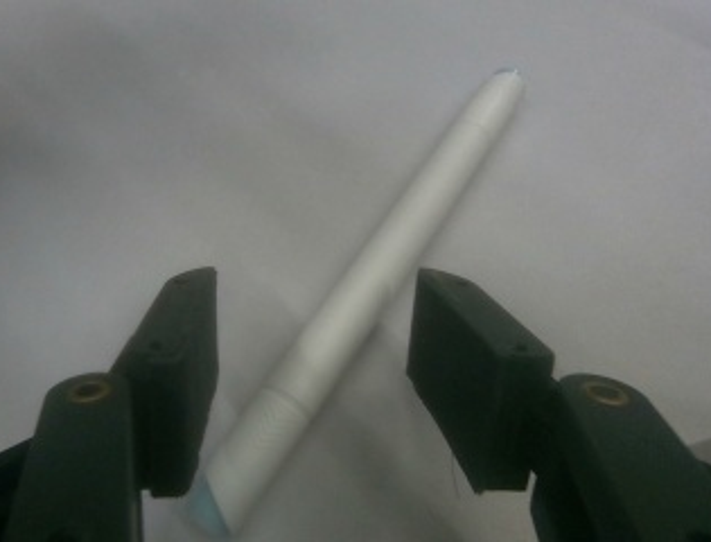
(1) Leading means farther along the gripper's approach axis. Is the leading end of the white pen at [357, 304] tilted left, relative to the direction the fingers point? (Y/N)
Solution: N
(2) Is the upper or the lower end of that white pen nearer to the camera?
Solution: the lower end
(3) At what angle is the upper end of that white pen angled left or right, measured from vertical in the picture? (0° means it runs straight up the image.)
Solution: 34 deg right
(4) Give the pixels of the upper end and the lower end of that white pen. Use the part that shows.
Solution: [515, 71] and [204, 526]
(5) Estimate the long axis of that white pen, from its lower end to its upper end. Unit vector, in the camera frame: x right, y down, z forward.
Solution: (0.50, -0.71, 0.49)
